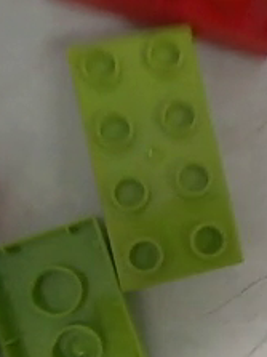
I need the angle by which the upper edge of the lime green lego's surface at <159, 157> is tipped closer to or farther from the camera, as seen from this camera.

Farther by 7 deg

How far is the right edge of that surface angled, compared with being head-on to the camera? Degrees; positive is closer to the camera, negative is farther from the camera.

2

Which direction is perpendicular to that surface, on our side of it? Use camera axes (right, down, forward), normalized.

x=-0.07, y=-0.10, z=-0.99

